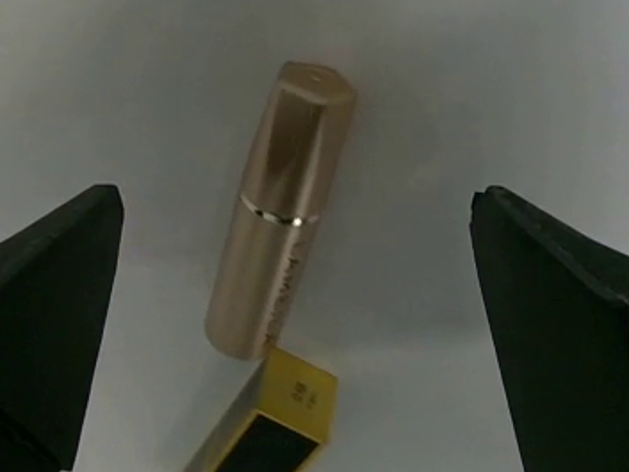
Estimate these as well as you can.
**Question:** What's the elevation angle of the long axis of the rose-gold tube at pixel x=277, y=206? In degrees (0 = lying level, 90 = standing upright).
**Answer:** 1°

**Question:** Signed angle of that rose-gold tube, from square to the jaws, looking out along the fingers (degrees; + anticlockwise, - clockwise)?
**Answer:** -16

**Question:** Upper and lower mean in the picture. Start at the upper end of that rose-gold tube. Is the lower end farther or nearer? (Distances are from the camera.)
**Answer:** farther

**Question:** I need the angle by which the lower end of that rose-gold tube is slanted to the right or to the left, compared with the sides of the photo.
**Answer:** left by 17°

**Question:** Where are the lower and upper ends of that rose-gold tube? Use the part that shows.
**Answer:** x=233, y=356 and x=319, y=65

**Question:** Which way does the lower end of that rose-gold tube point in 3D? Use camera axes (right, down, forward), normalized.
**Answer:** (-0.26, 0.77, 0.59)

